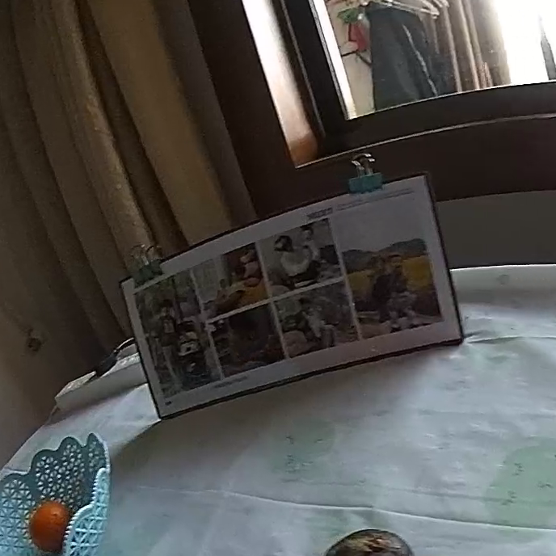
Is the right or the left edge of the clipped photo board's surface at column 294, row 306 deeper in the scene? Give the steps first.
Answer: Normal (right, down, forward): [-0.34, 0.00, -0.94]
Result: The left edge
